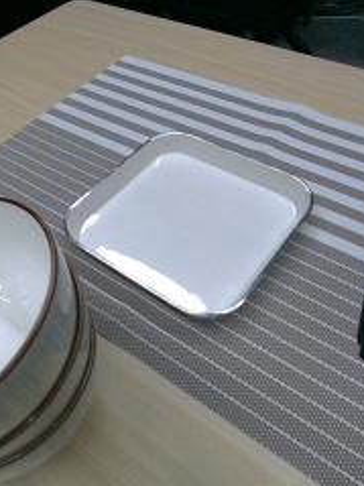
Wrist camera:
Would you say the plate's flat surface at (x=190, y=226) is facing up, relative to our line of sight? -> yes
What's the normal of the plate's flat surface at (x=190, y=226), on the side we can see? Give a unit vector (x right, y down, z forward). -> [-0.01, -0.63, -0.78]
